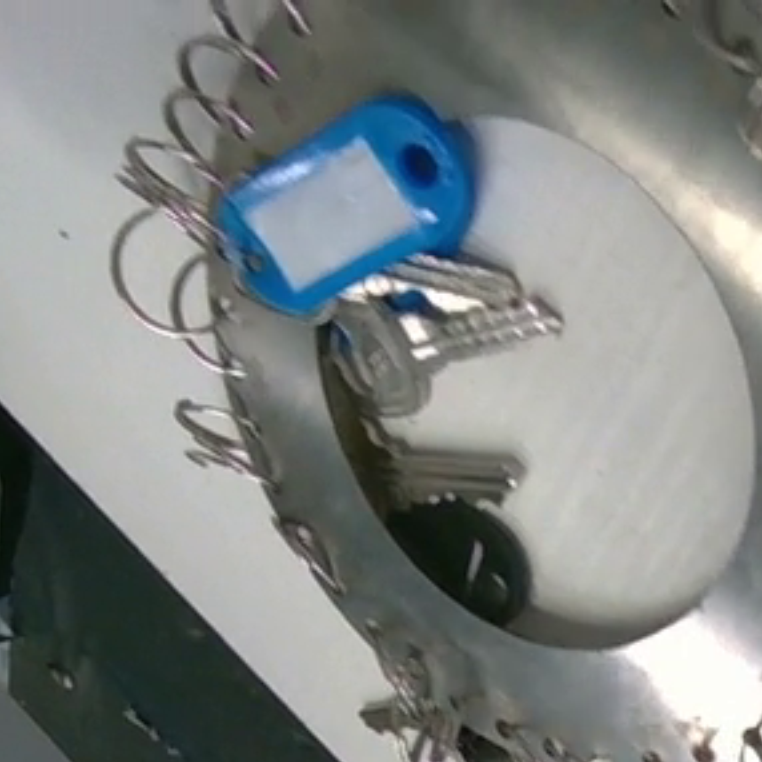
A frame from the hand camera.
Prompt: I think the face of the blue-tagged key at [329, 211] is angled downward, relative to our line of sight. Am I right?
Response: Yes.

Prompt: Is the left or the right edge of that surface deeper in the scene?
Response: The left edge.

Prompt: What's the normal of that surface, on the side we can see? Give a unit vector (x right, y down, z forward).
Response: (-0.55, 0.43, -0.72)

